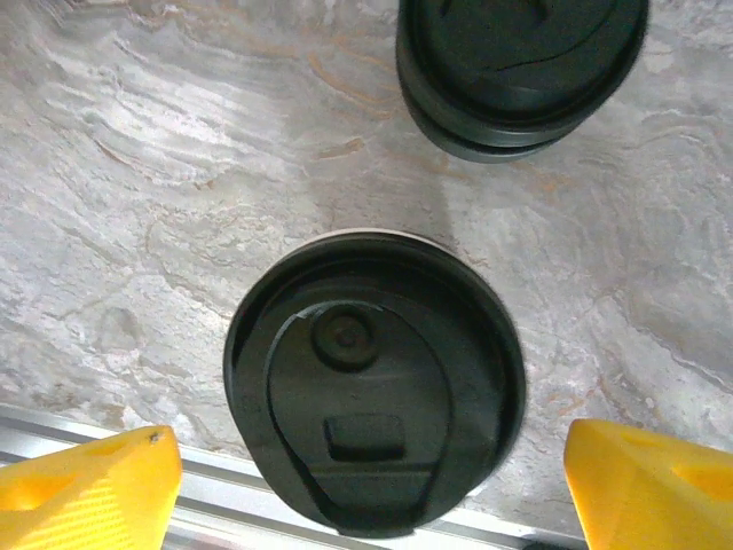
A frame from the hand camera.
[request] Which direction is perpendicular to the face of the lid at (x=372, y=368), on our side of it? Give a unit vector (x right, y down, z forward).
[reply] [-0.18, 0.22, -0.96]
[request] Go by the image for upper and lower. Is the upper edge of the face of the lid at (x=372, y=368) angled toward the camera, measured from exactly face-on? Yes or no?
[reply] Yes
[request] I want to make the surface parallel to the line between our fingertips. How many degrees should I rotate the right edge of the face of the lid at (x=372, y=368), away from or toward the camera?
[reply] Turn it away from the camera by 10 degrees
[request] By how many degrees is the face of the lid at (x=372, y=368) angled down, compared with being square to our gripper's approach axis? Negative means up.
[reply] -13
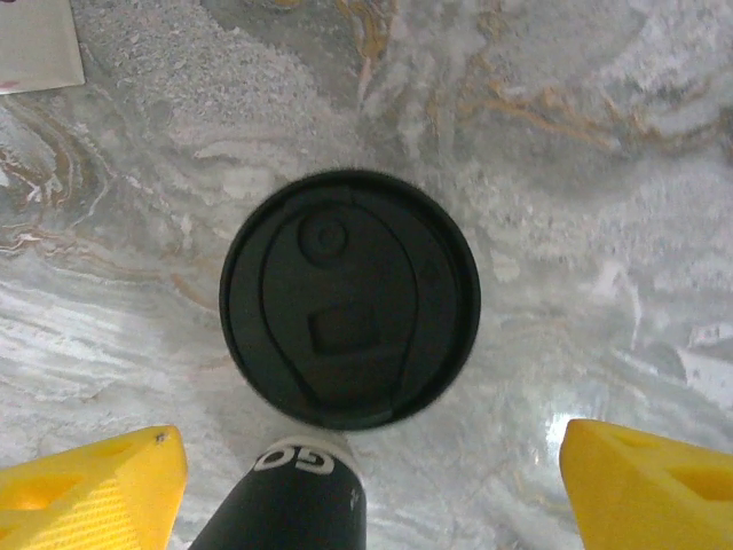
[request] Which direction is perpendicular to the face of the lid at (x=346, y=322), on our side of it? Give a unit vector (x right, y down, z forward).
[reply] [0.03, 0.06, -1.00]
